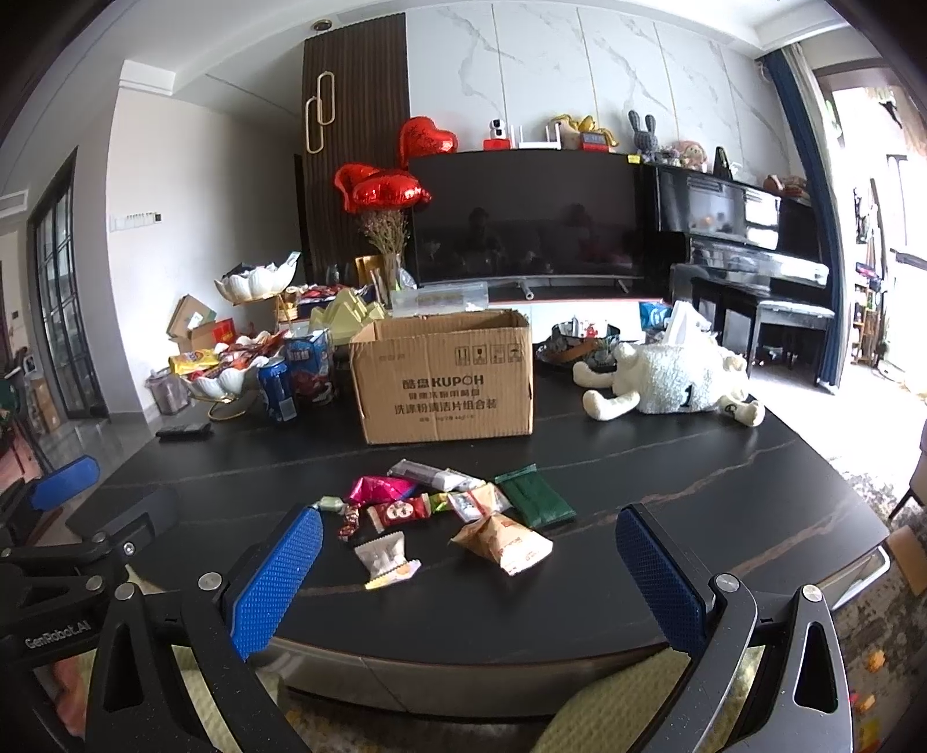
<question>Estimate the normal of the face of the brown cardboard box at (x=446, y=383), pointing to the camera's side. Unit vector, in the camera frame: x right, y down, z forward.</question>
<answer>[-0.01, 0.36, -0.93]</answer>
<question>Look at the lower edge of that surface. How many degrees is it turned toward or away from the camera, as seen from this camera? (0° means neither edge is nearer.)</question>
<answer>22 deg away</answer>
